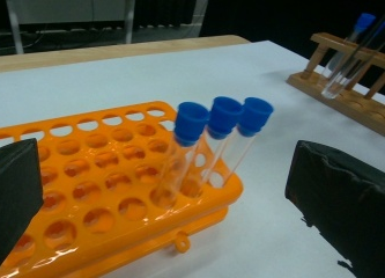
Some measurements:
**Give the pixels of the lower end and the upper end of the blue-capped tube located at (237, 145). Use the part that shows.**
(213, 186) and (263, 100)

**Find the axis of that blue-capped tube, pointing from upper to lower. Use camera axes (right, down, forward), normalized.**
[-0.27, 0.71, 0.65]

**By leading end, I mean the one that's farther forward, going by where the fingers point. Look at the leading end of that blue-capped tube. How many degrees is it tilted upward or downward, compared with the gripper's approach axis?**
63 degrees down

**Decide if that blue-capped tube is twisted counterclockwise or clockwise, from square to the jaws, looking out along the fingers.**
CW

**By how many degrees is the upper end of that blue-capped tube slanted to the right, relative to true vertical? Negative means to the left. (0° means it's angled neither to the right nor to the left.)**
2

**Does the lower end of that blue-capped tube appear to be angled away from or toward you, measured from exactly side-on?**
away

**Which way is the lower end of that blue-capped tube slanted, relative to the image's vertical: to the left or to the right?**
left

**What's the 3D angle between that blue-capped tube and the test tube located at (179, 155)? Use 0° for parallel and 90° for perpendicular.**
2 degrees

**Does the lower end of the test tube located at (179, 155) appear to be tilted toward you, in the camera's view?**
no

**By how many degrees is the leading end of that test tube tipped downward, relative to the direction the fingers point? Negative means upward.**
65

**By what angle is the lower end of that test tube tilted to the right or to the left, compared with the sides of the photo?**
19 degrees left

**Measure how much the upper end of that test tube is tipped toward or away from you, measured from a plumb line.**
0 degrees

